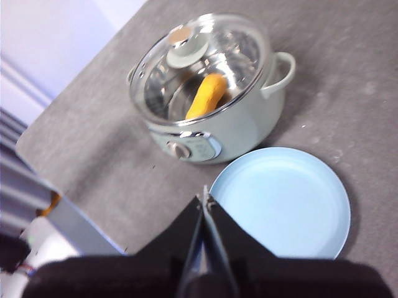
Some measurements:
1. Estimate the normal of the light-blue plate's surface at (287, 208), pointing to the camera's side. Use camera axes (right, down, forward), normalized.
[-0.39, -0.51, -0.77]
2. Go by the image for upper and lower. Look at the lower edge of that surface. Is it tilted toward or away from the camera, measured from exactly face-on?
toward the camera
